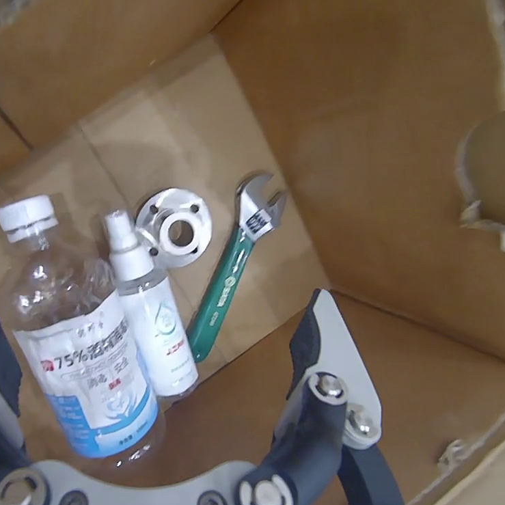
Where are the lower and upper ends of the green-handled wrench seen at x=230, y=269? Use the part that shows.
x=190, y=358 and x=273, y=175
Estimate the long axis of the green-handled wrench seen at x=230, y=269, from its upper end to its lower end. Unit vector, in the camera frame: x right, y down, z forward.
x=-0.40, y=0.92, z=-0.01
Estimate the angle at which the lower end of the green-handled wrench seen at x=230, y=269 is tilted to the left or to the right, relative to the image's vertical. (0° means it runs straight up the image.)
To the left by 25 degrees.
